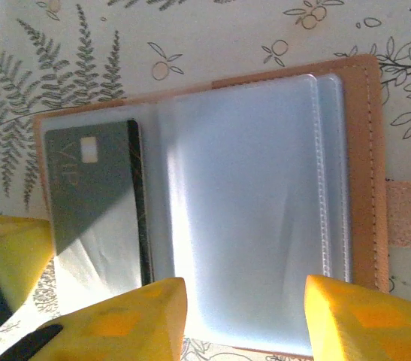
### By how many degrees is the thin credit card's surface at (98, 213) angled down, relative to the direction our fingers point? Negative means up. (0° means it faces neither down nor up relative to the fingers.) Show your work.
Normal (right, down, forward): (-0.44, 0.08, -0.89)
Fingers: (0.11, -0.42, 0.90)
Result: -20

